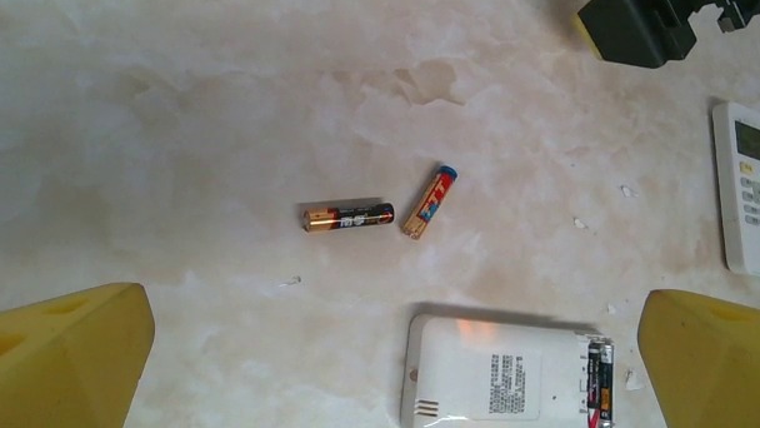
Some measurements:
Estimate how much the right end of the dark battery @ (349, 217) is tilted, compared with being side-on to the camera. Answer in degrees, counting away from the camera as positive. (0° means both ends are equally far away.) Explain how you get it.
Ends: right (394, 213); left (304, 222)
Axis, left to right (right, down, forward): [0.91, -0.09, 0.41]
Result: 21
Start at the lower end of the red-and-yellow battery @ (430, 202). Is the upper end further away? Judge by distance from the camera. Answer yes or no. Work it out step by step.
Ends: upper (451, 167); lower (409, 236)
Axis, lower to upper (right, down, forward): [0.53, -0.80, 0.29]
Result: Yes.
